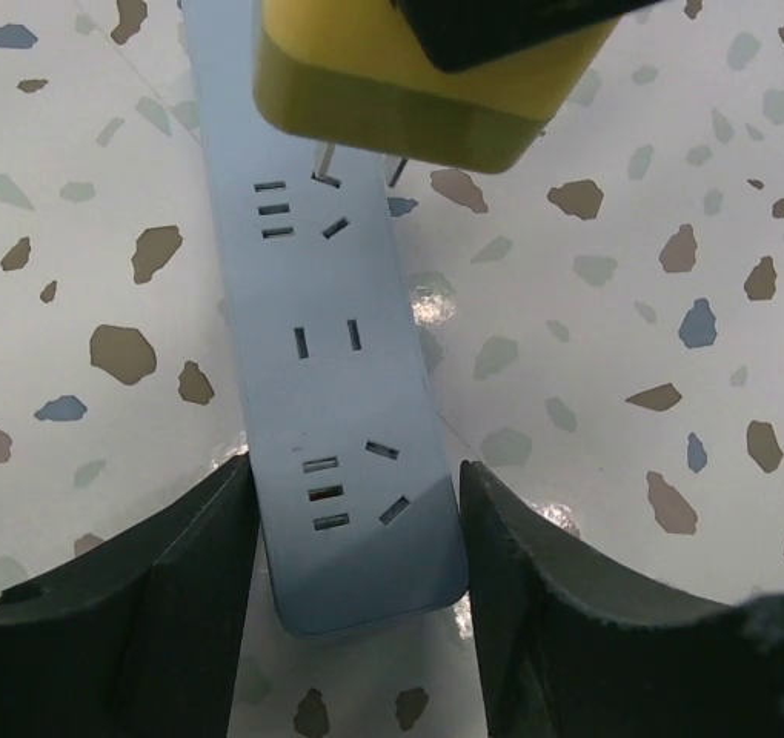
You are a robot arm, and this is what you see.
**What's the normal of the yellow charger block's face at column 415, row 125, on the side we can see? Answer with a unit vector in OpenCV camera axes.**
x=0.10, y=0.93, z=-0.36

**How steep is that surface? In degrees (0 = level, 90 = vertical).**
84°

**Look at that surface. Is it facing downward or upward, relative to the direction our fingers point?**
Downward

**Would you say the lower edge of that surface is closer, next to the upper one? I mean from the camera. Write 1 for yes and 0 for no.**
0

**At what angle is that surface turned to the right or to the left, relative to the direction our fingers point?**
6° to the right

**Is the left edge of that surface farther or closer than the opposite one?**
Closer

